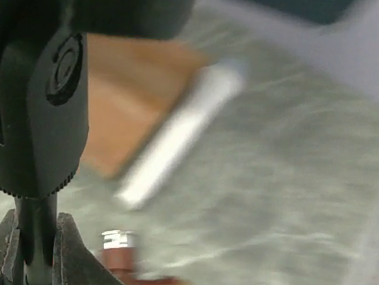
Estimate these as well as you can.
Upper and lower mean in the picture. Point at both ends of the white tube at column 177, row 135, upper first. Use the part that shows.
column 236, row 59 and column 123, row 204
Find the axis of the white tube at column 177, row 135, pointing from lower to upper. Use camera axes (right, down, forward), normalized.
x=0.51, y=-0.69, z=0.51
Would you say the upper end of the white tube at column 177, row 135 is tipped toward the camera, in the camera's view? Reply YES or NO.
NO
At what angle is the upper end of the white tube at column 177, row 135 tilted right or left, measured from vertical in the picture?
right by 38°
